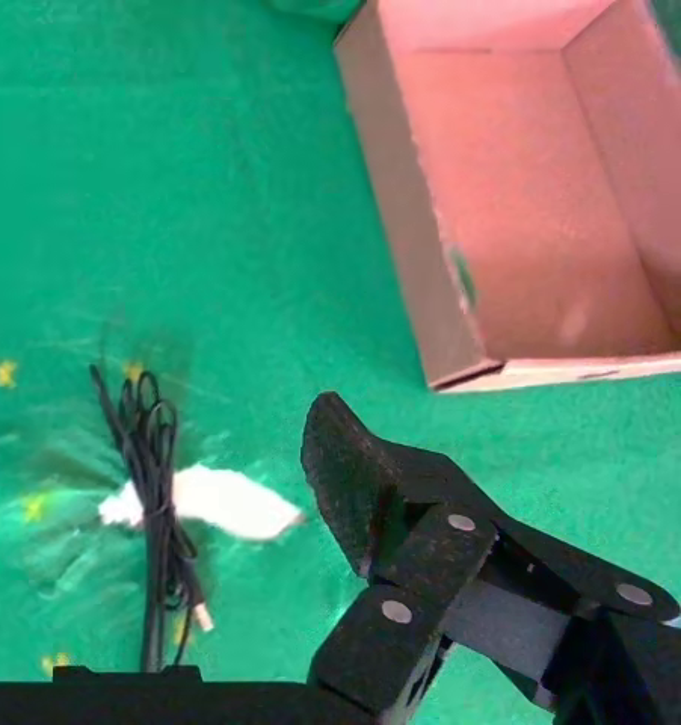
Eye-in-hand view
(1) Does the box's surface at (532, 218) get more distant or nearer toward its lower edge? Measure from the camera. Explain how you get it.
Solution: Normal (right, down, forward): x=0.52, y=-0.29, z=-0.81
Result: nearer
